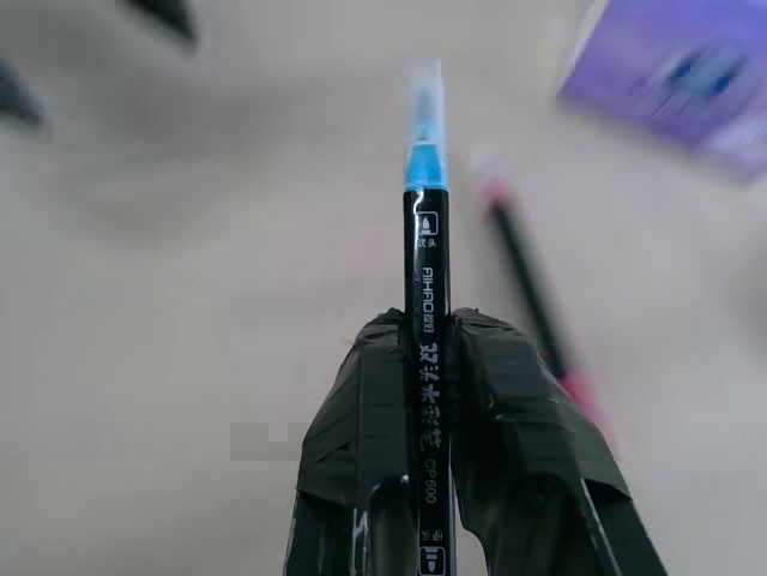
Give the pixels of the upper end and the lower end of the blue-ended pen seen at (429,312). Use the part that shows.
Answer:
(424,62) and (434,575)
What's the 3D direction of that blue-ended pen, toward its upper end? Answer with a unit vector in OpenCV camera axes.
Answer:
x=0.01, y=-0.97, z=0.26
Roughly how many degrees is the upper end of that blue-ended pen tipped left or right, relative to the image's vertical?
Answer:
Left by 1°.
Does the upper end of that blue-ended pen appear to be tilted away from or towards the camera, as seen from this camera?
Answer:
Away.
